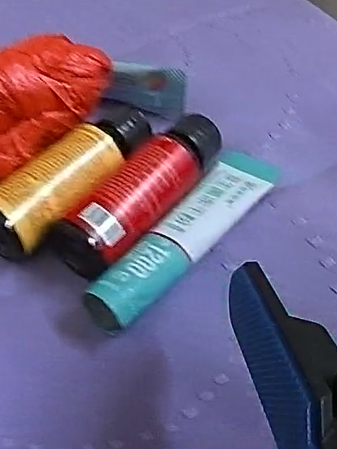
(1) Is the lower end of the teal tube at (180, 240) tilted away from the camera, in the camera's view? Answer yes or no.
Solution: No.
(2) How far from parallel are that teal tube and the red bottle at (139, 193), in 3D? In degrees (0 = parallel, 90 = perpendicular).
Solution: 6°.
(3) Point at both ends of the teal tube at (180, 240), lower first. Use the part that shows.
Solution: (96, 324) and (260, 154)
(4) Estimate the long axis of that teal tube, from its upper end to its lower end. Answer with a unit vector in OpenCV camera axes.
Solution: (-0.56, 0.54, -0.62)
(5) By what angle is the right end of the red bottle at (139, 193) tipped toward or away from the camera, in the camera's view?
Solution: 35° away.
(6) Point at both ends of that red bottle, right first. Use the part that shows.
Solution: (212, 122) and (65, 263)
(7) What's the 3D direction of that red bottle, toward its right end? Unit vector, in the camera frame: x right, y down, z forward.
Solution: (0.57, -0.61, 0.55)
